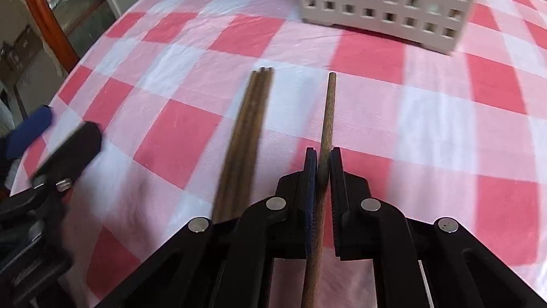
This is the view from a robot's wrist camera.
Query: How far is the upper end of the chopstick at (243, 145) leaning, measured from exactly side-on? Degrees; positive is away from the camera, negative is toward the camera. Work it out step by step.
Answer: Ends: upper (264, 66); lower (227, 226)
Axis, lower to upper (right, down, forward): (0.15, -0.90, 0.40)
Result: 27
